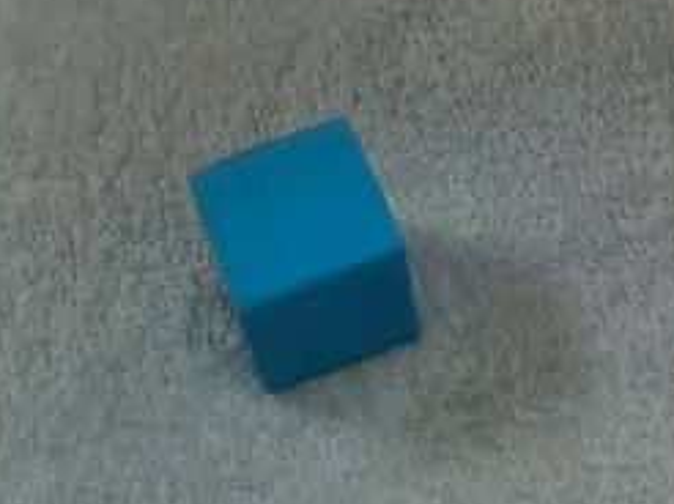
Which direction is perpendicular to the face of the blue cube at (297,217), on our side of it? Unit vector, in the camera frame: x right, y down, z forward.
[-0.14, -0.53, -0.83]
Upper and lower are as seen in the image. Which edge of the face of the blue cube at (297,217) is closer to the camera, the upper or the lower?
the lower edge
